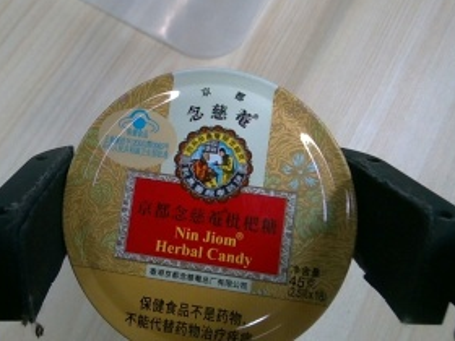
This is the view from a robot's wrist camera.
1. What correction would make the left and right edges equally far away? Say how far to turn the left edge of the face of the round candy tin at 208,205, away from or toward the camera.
Turn it away from the camera by 3 deg
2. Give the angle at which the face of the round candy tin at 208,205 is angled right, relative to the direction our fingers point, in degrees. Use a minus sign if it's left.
-3
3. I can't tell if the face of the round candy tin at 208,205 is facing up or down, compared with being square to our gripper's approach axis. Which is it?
Up
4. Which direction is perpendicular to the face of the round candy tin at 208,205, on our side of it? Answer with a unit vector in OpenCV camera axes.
x=0.11, y=-0.01, z=-0.99
